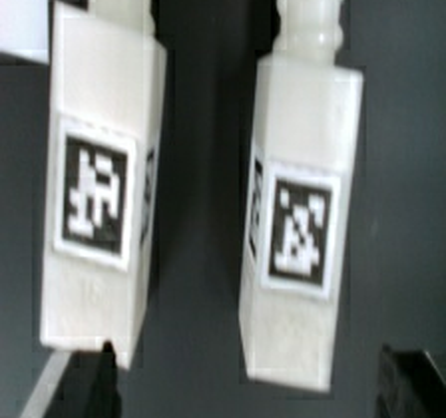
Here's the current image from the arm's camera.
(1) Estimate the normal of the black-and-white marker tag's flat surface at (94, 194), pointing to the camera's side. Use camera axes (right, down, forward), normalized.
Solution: [0.06, 0.20, -0.98]
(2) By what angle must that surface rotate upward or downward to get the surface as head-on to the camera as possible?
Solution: turn it up by 11°
